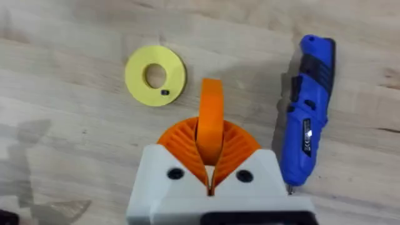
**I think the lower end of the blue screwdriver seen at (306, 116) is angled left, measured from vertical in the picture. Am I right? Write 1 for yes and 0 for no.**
1

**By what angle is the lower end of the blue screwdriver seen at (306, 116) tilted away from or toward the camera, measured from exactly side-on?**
1° away

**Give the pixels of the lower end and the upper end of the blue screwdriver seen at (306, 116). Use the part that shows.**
(291, 194) and (322, 35)

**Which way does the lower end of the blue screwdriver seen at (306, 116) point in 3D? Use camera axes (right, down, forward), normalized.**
(-0.16, 0.98, 0.08)

